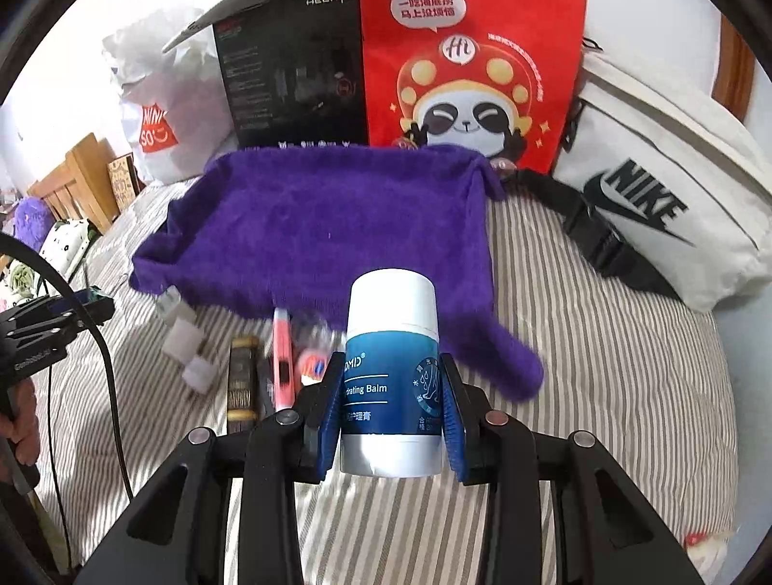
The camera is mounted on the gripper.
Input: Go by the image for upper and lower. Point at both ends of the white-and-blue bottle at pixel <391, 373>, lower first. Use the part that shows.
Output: <388, 477> and <394, 269>
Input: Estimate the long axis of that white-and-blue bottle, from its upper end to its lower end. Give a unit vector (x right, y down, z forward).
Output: [-0.03, 0.89, -0.46]
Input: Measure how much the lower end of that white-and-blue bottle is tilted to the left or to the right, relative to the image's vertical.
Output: To the left by 1°.
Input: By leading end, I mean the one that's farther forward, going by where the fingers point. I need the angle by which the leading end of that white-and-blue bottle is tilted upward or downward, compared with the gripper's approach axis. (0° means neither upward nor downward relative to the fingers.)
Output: Upward by 46°.
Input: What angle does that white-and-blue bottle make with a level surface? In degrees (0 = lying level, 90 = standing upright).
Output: 10°.
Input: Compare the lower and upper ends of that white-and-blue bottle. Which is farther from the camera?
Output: The upper end.
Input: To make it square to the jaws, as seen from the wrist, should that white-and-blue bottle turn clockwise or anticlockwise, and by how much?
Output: Turn it anticlockwise by 2°.
